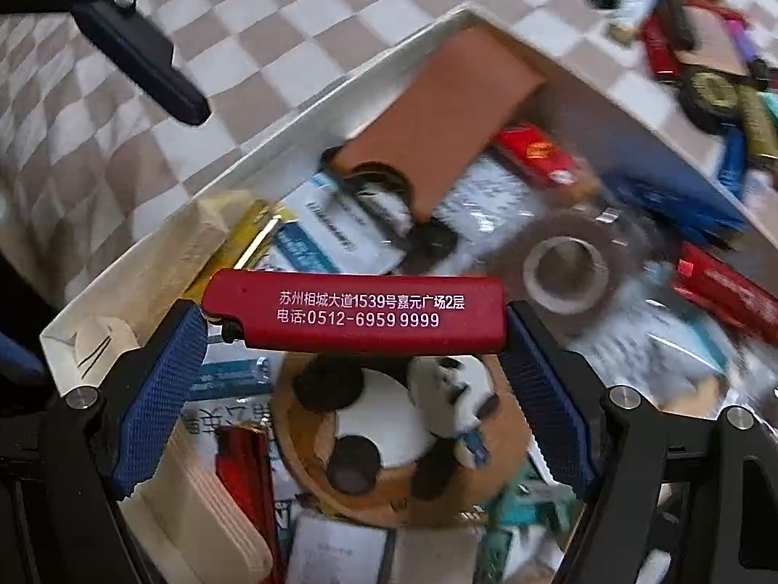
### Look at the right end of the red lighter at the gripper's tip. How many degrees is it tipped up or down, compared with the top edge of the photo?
down by 4°

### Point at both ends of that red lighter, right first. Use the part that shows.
(506, 320) and (200, 301)

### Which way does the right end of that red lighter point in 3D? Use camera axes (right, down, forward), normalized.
(1.00, 0.05, 0.04)

